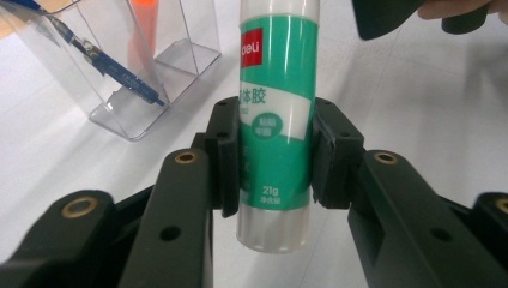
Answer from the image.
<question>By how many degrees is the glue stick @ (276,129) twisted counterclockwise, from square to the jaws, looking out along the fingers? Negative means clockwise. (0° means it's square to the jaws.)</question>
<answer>-1</answer>
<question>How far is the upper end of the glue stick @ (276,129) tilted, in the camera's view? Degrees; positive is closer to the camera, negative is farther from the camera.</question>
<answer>4</answer>
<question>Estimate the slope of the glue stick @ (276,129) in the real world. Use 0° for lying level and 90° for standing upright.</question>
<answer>42°.</answer>
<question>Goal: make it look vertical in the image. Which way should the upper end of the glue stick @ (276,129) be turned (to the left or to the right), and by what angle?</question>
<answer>Turn it 2° to the left.</answer>
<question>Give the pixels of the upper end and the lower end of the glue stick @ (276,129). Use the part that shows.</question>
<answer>(280,0) and (272,252)</answer>
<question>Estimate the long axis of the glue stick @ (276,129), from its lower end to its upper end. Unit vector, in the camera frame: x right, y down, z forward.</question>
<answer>[0.02, -0.99, -0.12]</answer>
